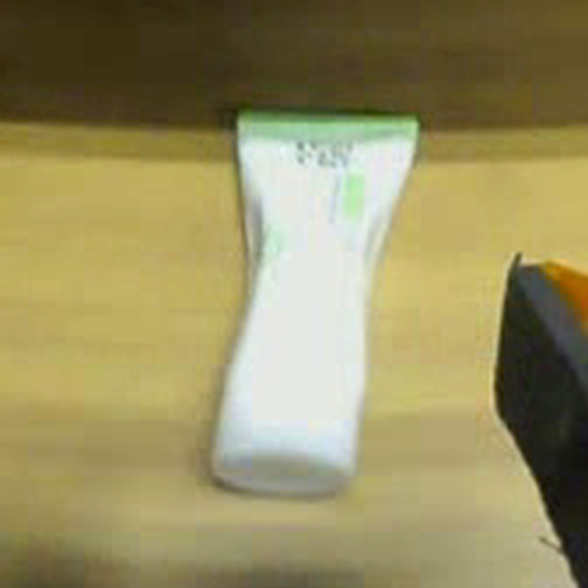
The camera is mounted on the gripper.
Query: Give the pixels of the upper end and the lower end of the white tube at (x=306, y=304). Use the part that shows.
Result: (x=332, y=111) and (x=275, y=496)
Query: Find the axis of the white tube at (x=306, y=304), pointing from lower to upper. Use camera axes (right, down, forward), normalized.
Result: x=0.11, y=-0.85, z=0.52
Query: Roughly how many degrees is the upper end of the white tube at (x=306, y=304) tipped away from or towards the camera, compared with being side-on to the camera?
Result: 32° away.
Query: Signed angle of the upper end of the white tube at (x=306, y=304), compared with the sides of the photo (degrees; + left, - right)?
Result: -8
